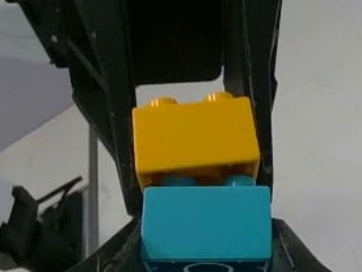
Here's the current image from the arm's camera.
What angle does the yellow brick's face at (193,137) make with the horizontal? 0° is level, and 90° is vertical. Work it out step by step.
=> Normal (right, down, forward): [-0.10, -0.44, -0.89]
Up: [-0.58, -0.52, -0.63]
Result: 32°
